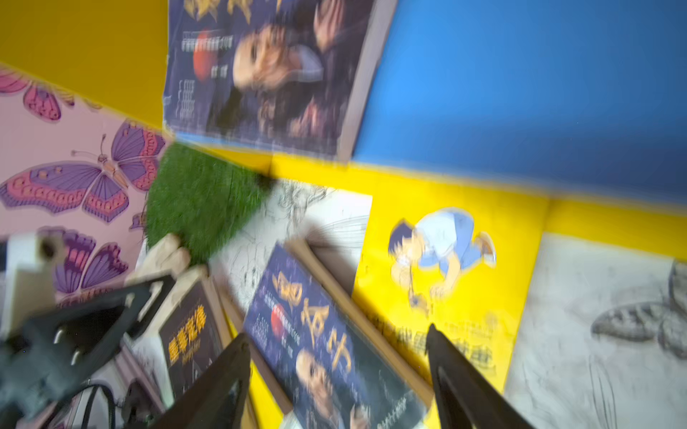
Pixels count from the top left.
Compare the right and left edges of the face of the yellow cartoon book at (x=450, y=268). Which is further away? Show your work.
Normal (right, down, forward): x=-0.54, y=-0.08, z=-0.84
Result: the left edge

